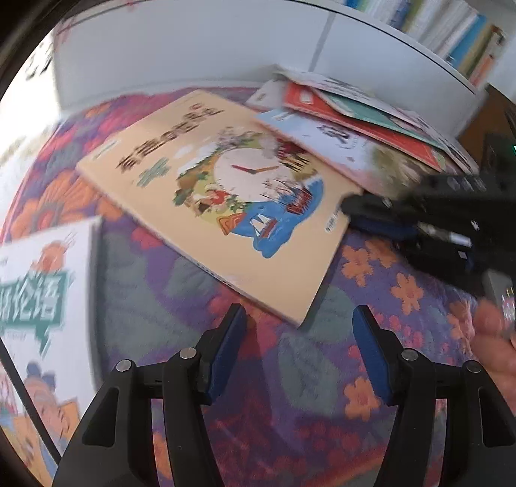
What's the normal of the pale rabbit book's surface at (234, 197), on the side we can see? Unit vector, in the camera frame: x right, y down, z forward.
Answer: (0.12, -0.50, -0.86)
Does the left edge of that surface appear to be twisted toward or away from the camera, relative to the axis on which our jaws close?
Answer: toward the camera
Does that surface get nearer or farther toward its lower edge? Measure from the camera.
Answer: nearer
